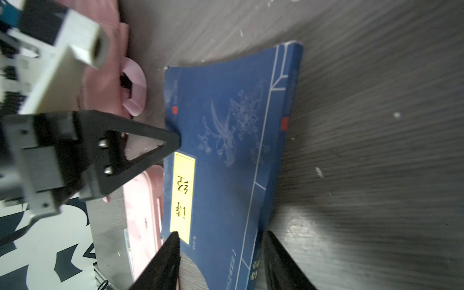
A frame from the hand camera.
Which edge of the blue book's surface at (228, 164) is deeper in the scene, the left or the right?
left
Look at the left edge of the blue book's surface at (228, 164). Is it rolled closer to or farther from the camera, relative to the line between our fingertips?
farther
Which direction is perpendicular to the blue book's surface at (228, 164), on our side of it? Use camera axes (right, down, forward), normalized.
x=-0.64, y=0.04, z=-0.76
